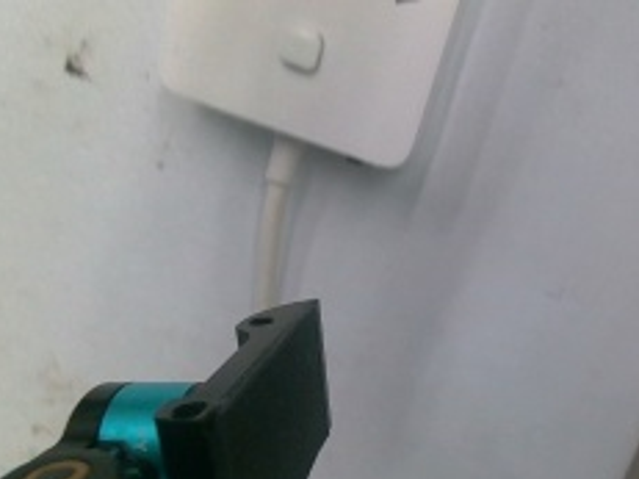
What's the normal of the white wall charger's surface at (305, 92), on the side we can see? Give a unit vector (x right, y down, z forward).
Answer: [-0.19, 0.09, -0.98]
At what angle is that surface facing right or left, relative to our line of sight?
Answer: Left by 12 degrees
